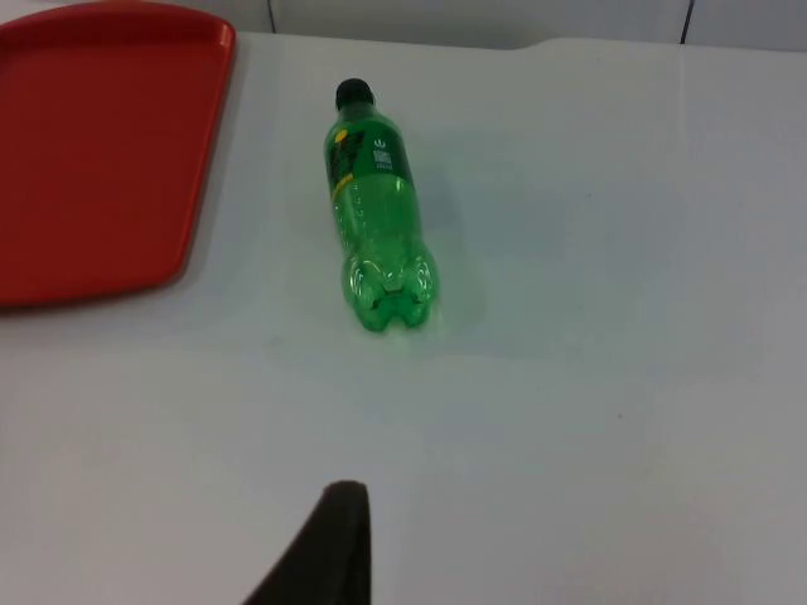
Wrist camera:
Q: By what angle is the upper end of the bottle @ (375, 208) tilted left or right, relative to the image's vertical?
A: Left by 10 degrees
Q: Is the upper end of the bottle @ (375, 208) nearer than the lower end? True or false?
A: False
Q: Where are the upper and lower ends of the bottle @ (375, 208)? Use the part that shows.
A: (352, 79) and (397, 329)
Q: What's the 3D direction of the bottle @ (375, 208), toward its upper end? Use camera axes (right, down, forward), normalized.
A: x=-0.15, y=-0.82, z=0.55
